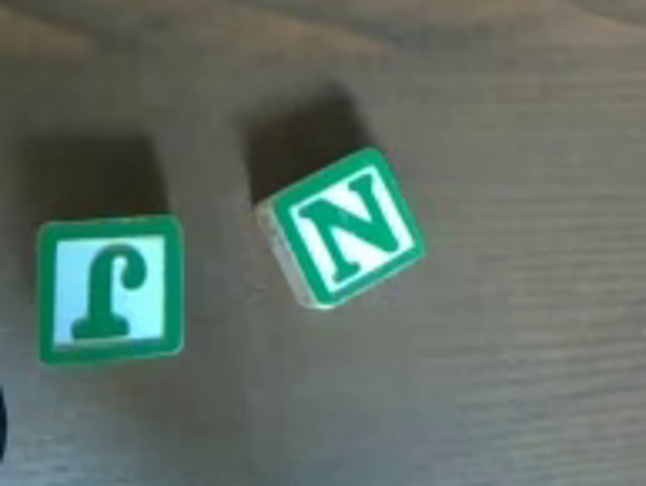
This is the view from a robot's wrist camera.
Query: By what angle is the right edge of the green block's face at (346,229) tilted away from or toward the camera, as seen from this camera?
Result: 9° away from the camera
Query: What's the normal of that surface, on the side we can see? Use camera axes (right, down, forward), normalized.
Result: [0.14, -0.01, -0.99]
